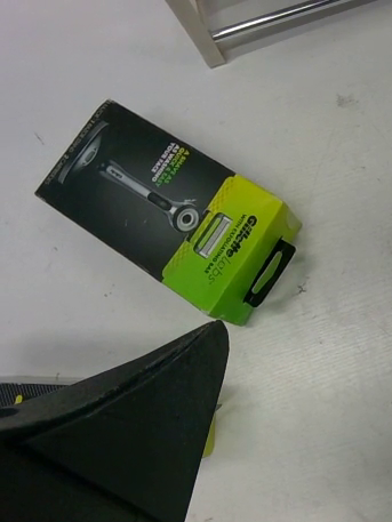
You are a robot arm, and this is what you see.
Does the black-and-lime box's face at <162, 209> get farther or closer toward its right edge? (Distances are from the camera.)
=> Closer.
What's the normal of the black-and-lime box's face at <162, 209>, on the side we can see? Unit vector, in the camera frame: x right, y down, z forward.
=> (-0.44, -0.23, -0.86)
